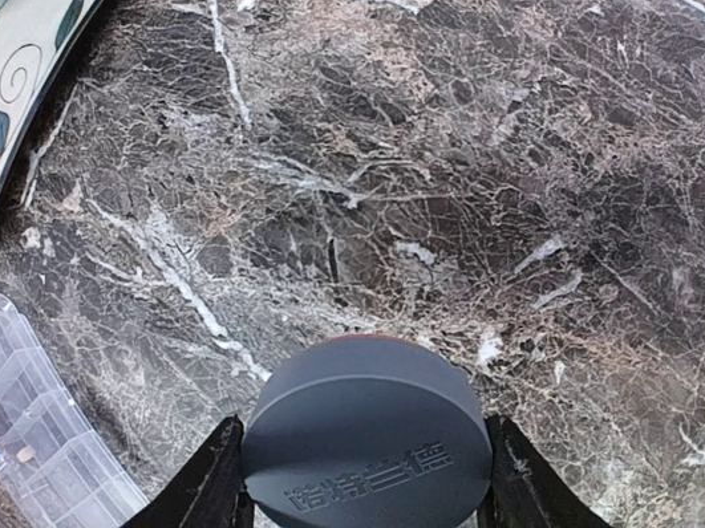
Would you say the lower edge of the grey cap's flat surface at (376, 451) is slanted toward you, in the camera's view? No
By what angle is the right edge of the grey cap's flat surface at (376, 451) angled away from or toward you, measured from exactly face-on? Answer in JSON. {"direction": "none", "degrees": 0}
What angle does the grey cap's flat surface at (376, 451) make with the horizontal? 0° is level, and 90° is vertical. 15 degrees
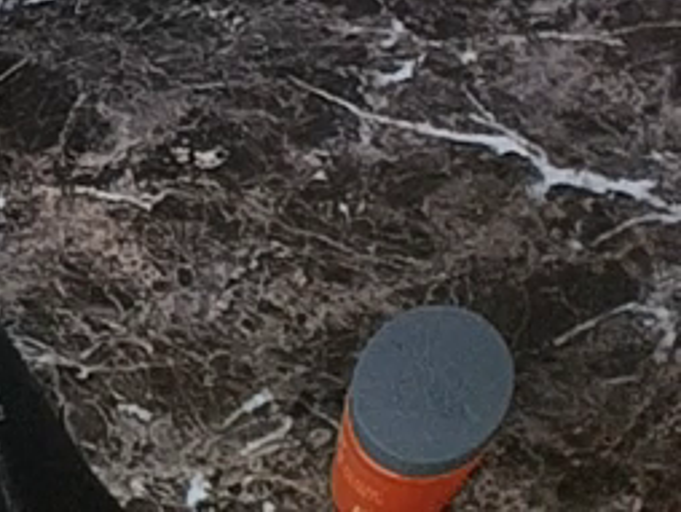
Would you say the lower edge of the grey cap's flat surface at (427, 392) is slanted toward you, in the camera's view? Yes
